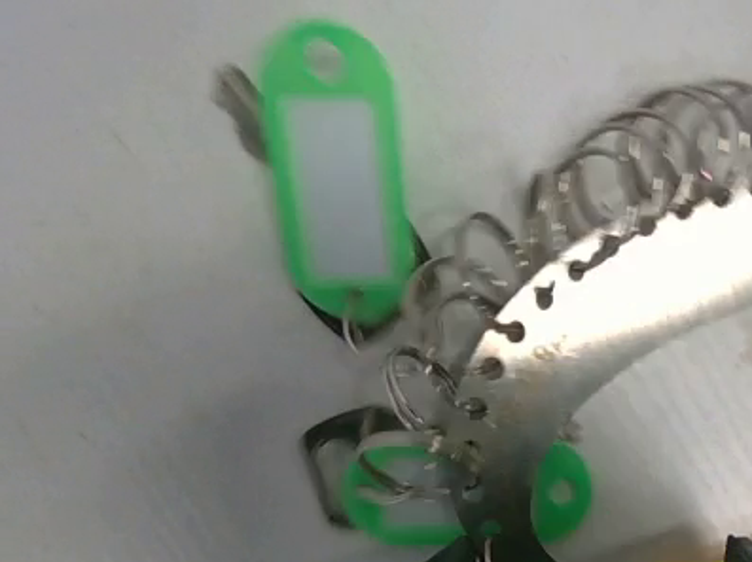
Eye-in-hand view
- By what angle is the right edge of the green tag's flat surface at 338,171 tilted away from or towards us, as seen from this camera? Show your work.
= Normal (right, down, forward): (-0.09, -0.09, -0.99)
Result: Towards us by 8 degrees
